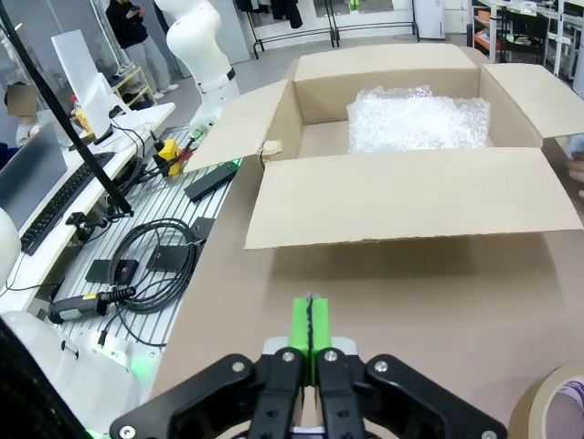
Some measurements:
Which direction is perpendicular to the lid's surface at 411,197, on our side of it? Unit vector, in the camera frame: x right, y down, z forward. x=-0.24, y=-0.67, z=-0.70
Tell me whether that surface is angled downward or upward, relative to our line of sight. Upward
